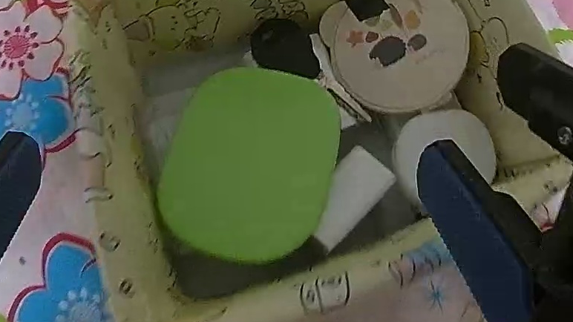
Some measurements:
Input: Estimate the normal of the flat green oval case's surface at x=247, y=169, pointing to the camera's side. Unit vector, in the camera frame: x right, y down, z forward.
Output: x=0.01, y=-0.31, z=-0.95
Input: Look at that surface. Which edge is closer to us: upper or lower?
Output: the lower edge
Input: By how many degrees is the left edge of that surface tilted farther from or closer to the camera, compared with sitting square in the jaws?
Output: farther from the camera by 7 deg
